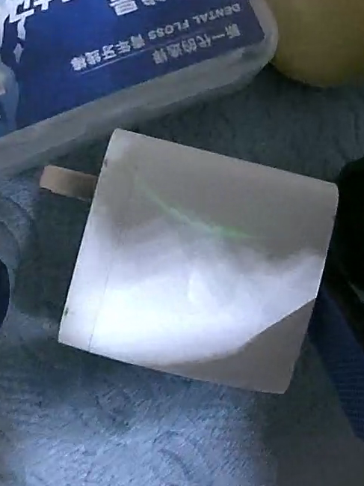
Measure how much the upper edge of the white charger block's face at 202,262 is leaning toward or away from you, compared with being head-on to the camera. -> Toward me by 7°.
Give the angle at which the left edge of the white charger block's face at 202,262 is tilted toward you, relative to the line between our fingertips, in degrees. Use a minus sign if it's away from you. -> -3
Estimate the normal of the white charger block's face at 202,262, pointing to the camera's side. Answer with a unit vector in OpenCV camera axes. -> [0.03, 0.07, -1.00]
